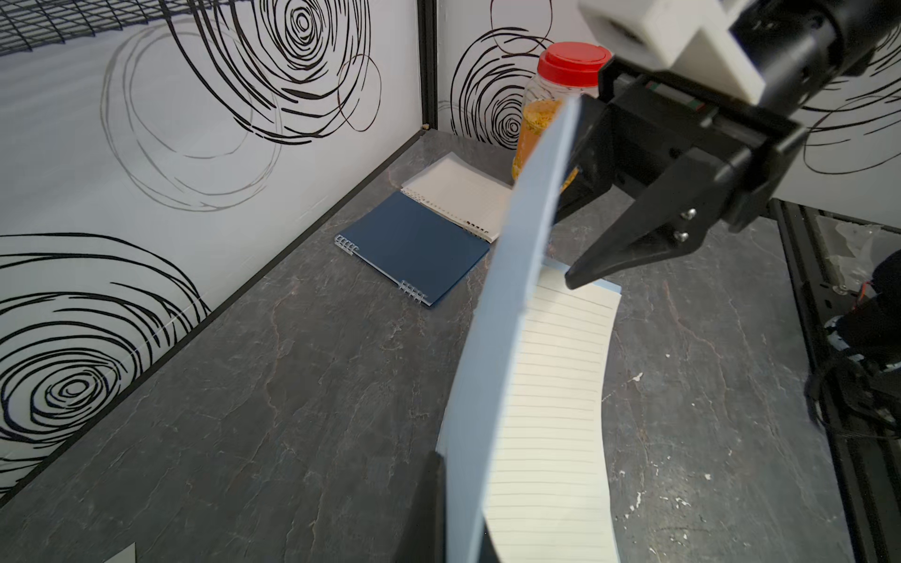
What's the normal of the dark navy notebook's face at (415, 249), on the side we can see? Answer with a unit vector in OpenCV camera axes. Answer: (0.03, -0.64, -0.77)
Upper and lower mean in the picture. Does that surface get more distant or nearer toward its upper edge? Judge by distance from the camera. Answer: more distant
